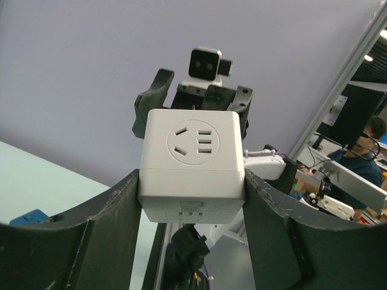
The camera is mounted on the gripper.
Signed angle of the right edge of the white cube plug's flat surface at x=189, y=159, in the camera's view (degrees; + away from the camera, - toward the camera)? 3
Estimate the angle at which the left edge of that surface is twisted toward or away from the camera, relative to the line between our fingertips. Toward the camera by 5 degrees.
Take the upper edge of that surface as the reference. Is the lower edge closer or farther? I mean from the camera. Closer.
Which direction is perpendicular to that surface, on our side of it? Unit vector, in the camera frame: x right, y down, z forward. x=0.06, y=-0.49, z=-0.87
